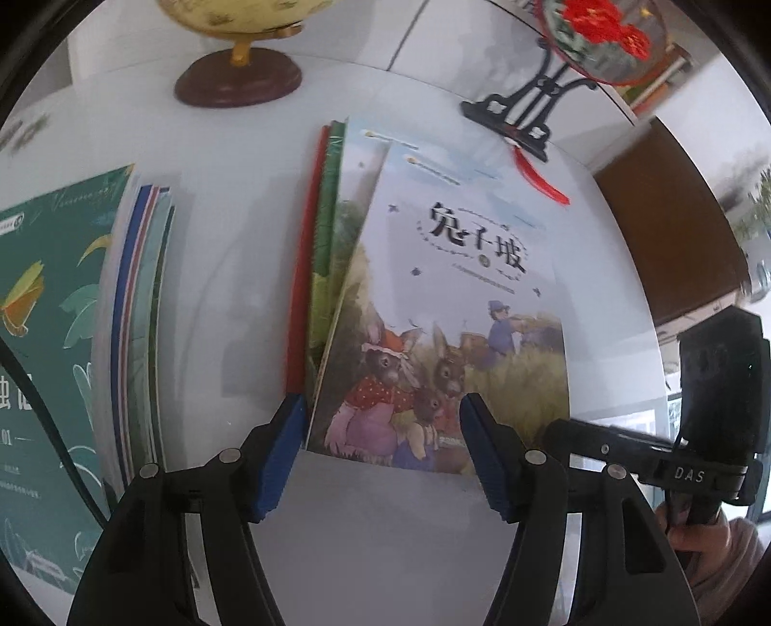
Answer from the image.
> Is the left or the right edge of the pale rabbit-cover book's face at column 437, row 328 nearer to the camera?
Left
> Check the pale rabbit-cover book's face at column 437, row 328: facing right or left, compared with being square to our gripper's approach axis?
Right
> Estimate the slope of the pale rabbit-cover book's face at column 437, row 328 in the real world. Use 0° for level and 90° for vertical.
1 deg
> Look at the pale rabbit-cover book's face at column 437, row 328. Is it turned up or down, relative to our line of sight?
Up
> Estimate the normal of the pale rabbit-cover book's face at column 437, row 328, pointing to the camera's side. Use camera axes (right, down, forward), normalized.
x=0.36, y=-0.36, z=-0.86
